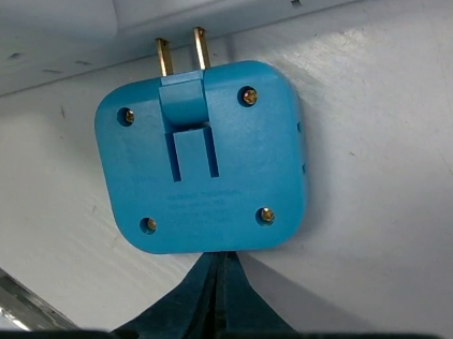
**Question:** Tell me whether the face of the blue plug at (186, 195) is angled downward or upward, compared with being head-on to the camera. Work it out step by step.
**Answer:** Normal (right, down, forward): x=-0.27, y=0.20, z=-0.94
Result: Down.

